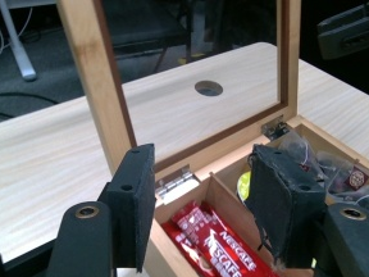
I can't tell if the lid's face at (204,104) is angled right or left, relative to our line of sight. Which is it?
right
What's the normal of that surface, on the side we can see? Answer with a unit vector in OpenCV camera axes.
x=0.60, y=0.15, z=-0.79
